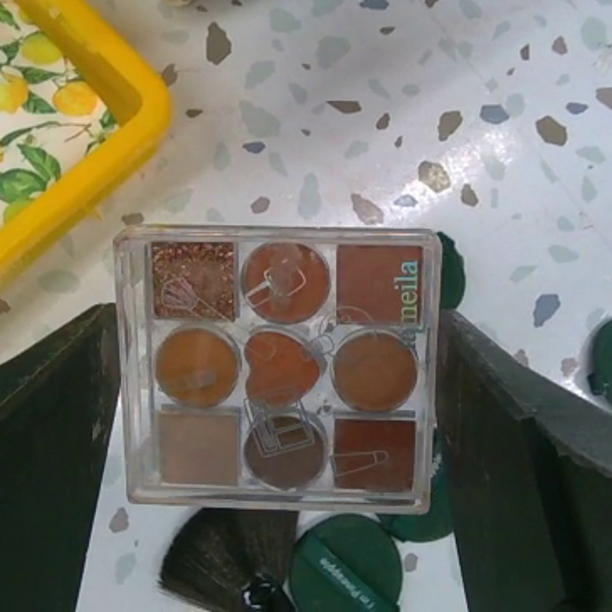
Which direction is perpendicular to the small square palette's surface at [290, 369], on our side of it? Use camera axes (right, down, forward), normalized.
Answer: [-0.06, 0.29, -0.96]
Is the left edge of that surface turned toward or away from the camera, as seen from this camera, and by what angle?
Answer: 5° away
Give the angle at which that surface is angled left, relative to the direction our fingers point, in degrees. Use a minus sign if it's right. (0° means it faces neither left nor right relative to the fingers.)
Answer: 5
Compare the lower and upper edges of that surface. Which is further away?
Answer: lower
